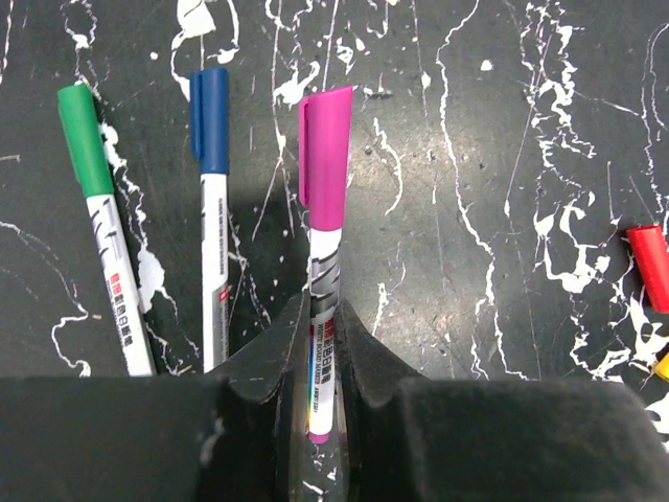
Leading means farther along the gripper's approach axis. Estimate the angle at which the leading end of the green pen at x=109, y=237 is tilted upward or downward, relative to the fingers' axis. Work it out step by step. Ends: upper x=72, y=84; lower x=143, y=377
Axis, lower to upper (right, down, forward): [-0.17, -0.98, -0.13]
Fingers: [0.00, -0.76, 0.65]
Result: 48 degrees up
